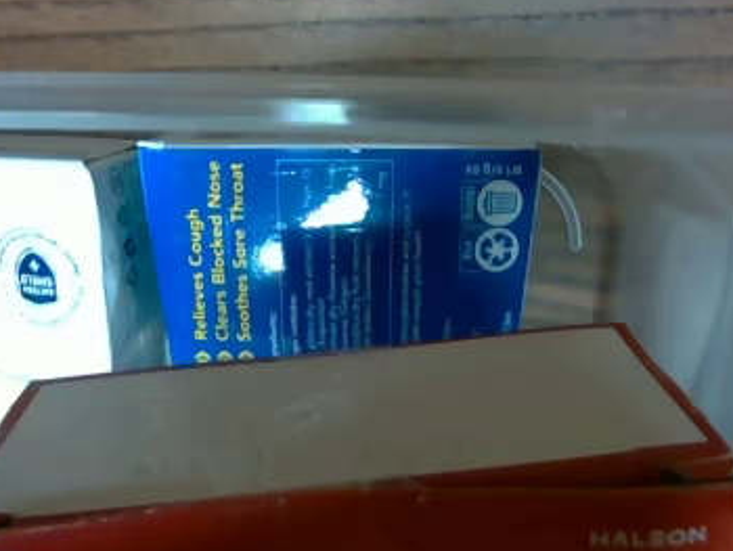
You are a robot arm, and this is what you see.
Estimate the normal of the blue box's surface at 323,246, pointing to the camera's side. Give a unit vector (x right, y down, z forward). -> x=-0.08, y=0.23, z=-0.97
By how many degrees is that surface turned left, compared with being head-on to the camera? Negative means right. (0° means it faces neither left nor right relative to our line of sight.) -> 8
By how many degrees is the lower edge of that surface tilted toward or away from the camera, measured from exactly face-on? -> 11° away
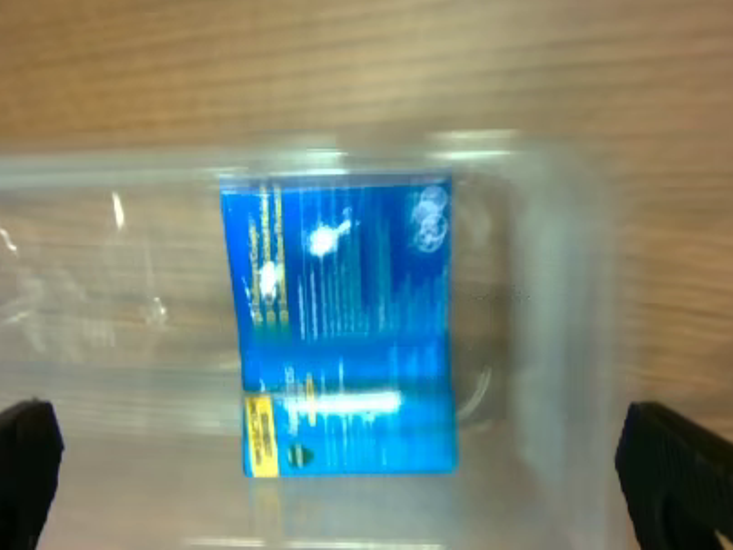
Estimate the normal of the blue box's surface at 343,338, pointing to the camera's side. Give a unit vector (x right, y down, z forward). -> x=0.02, y=0.19, z=-0.98
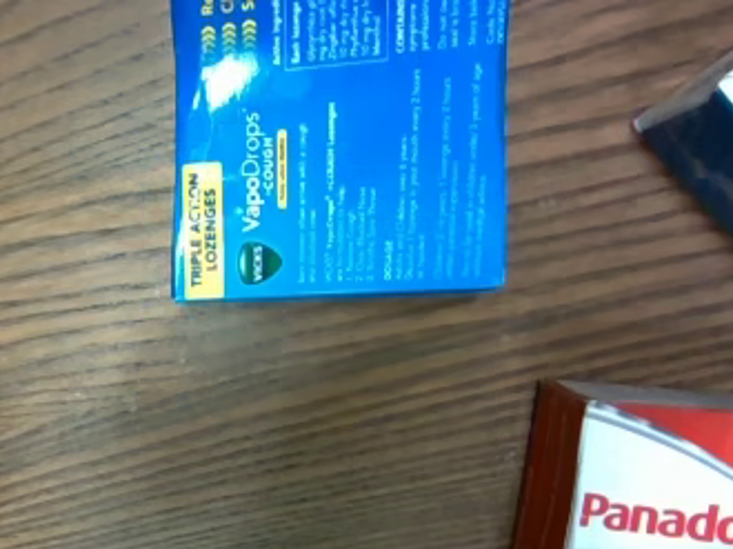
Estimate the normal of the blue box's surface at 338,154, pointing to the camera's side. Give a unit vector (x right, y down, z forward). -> x=0.15, y=0.03, z=-0.99
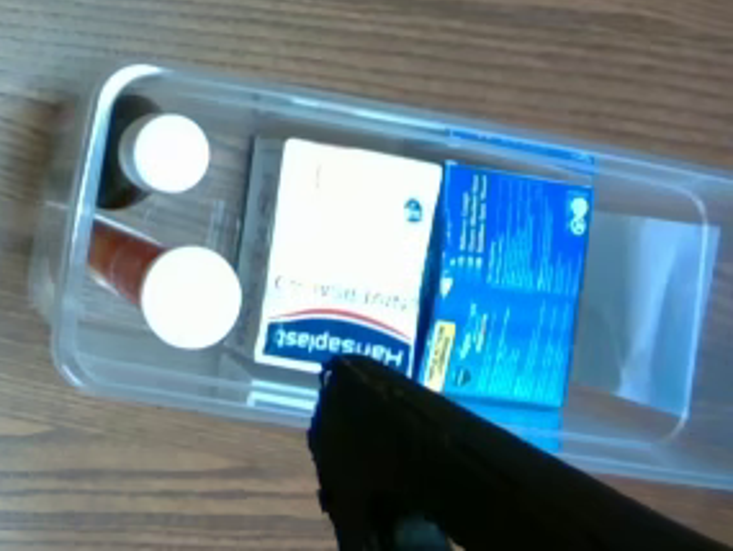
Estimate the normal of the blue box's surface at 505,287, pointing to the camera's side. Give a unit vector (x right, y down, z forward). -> x=0.59, y=0.16, z=-0.80
